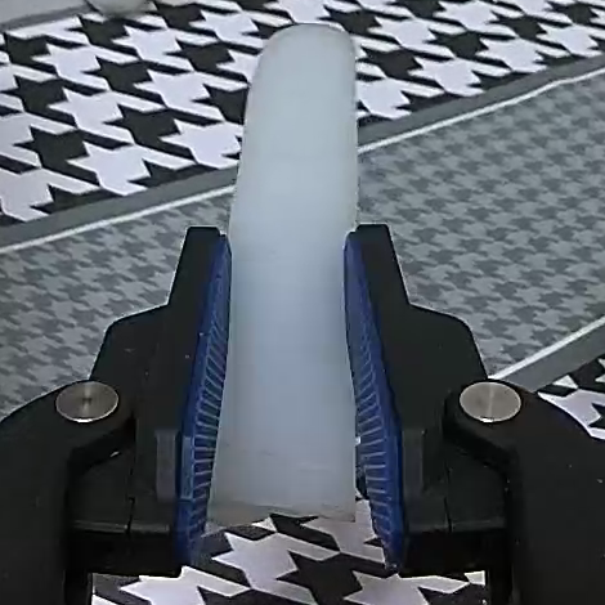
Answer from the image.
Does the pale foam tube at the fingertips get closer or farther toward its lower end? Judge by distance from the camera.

closer

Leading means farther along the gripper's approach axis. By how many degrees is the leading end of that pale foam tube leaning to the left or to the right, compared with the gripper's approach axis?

3° to the right

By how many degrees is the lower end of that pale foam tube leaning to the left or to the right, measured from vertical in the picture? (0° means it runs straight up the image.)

3° to the left

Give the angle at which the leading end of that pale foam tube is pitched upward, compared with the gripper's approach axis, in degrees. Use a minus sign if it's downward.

32

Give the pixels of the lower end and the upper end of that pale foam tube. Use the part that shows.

(281,530) and (305,25)

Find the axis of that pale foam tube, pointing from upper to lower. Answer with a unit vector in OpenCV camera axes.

[-0.04, 0.91, -0.41]

